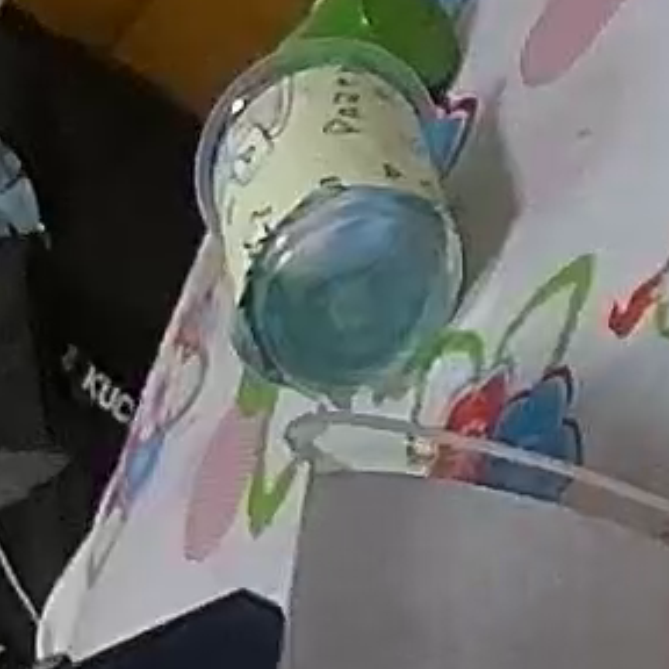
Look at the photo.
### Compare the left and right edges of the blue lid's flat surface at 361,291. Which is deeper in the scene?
Right

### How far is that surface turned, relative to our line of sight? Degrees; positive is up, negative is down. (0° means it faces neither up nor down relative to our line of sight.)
-35

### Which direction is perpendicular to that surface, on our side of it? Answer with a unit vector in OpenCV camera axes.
(0.17, 0.58, -0.80)

